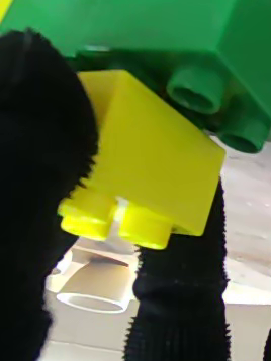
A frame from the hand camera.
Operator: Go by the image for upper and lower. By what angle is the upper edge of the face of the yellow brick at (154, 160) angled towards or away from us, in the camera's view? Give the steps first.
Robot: Normal (right, down, forward): [0.64, 0.04, -0.77]
Result: 2 degrees towards
